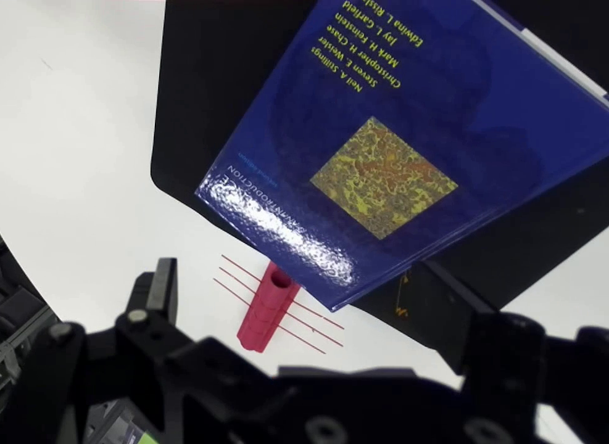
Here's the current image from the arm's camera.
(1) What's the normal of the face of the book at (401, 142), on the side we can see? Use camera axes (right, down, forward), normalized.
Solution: (-0.36, 0.54, -0.76)
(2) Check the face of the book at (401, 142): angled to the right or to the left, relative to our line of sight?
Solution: left
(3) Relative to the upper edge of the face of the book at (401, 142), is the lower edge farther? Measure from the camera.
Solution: yes
